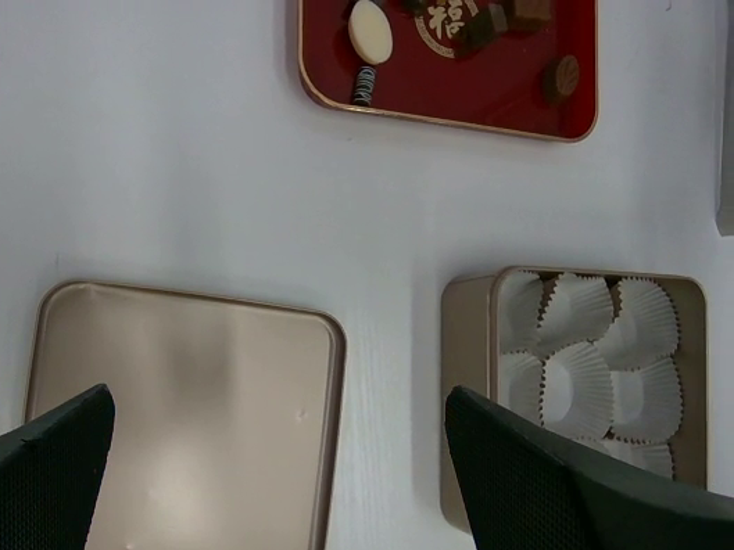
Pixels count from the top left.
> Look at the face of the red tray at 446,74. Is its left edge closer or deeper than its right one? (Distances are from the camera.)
closer
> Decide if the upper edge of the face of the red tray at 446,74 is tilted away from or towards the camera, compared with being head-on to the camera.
away
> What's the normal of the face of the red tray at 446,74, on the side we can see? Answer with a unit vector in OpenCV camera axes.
x=0.43, y=-0.12, z=-0.90
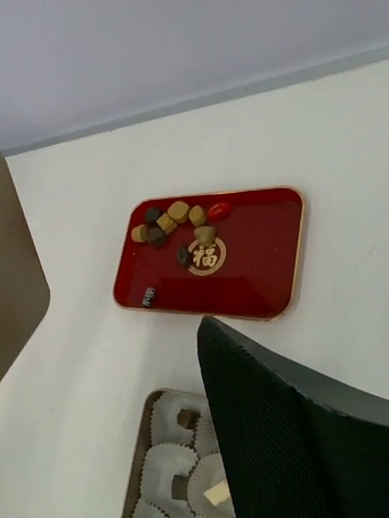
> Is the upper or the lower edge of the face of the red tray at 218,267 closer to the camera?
lower
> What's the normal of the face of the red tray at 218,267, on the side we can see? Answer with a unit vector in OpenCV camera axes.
x=-0.40, y=-0.38, z=-0.83
